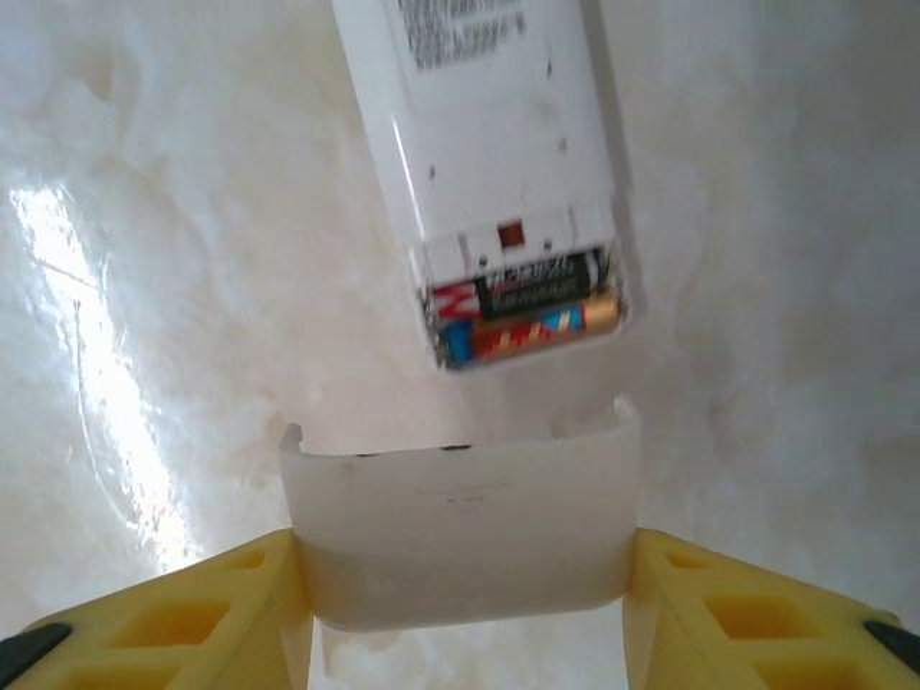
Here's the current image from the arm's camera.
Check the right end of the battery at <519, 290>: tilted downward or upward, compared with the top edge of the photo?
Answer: upward
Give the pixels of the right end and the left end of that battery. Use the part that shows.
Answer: <605, 270> and <435, 309>
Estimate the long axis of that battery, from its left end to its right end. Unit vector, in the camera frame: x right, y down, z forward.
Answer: x=0.97, y=-0.23, z=0.04
